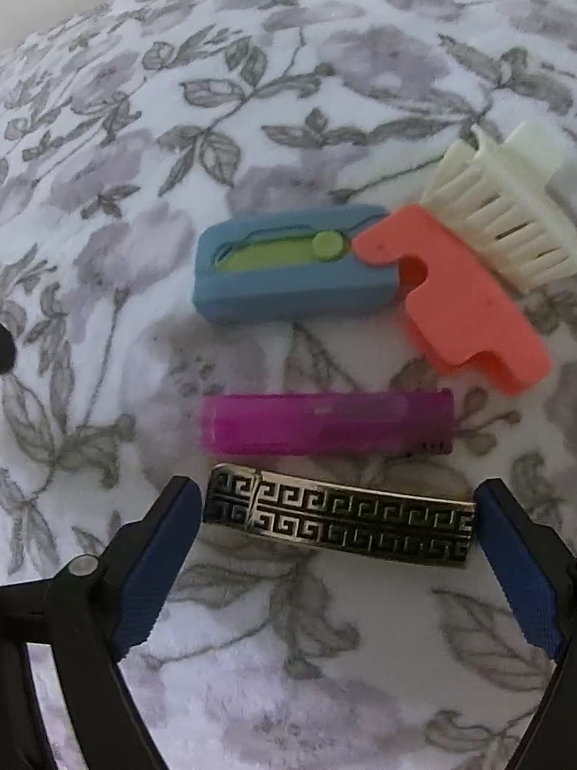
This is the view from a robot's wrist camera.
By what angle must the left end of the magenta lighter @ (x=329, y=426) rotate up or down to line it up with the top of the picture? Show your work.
Ends: left (x=200, y=426); right (x=458, y=421)
Result: turn it up by 1 degree
